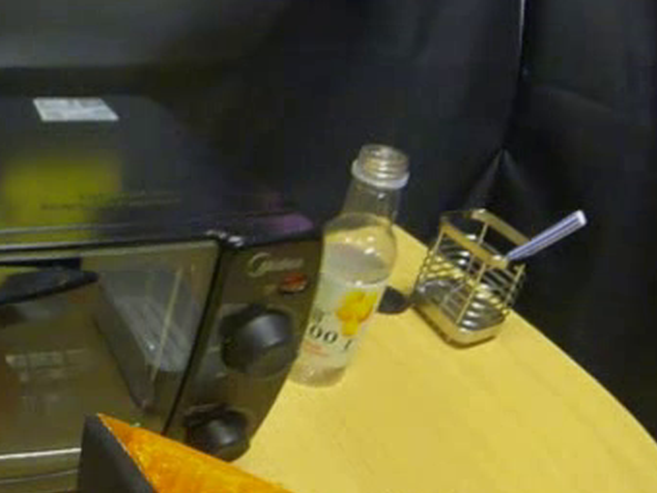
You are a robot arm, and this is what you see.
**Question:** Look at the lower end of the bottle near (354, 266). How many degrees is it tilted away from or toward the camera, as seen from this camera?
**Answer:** 15° away.

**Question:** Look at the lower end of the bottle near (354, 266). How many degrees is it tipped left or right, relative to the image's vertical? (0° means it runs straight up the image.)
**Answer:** 17° left.

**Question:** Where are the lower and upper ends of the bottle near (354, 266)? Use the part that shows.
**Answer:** (311, 385) and (382, 144)

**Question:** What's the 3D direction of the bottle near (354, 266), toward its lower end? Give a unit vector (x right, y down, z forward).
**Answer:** [-0.23, 0.95, 0.23]

